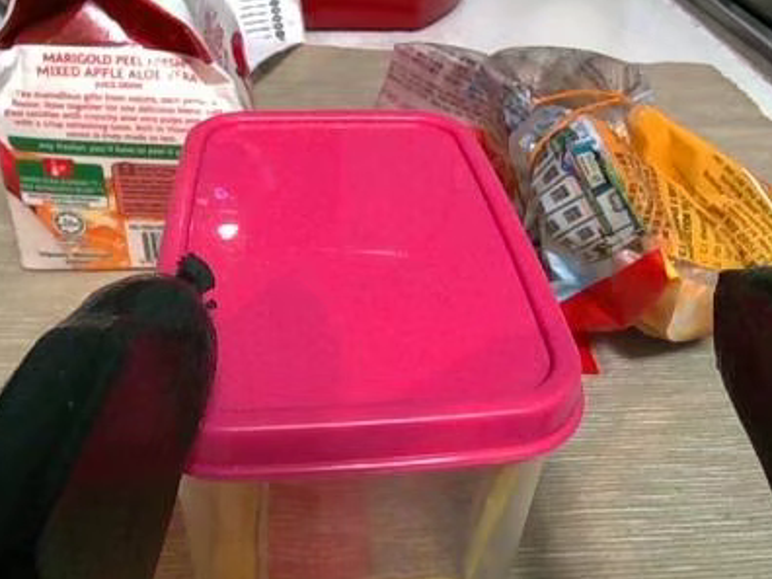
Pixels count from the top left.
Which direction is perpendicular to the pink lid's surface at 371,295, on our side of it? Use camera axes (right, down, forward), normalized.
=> (0.05, -0.77, -0.63)
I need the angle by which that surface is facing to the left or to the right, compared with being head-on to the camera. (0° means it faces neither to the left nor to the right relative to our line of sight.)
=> 4° right
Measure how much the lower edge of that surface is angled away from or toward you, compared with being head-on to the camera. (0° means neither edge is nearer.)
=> 50° toward
